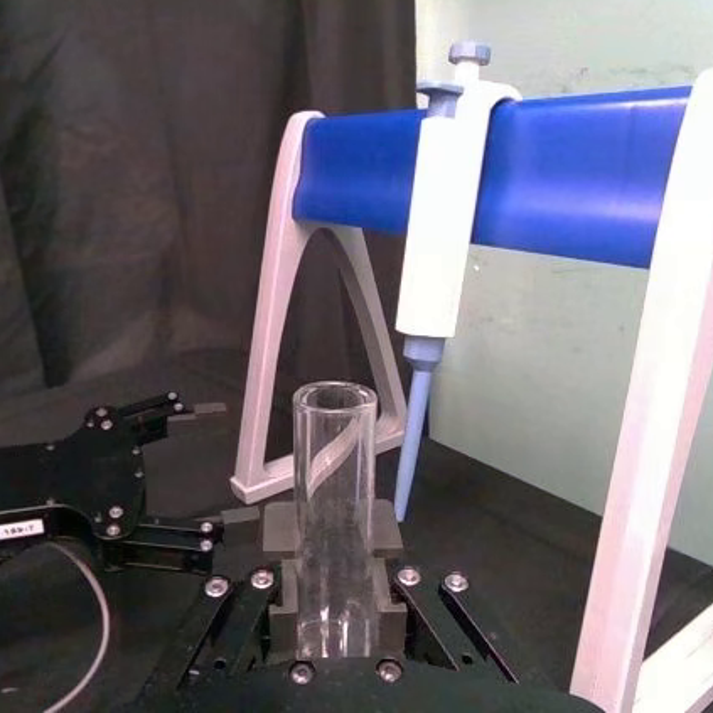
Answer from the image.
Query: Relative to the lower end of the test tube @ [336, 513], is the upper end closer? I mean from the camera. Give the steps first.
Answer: Ends: upper [340, 381]; lower [333, 659]
Axis, lower to upper (right, down, forward): [0.03, -0.98, -0.17]
Result: yes
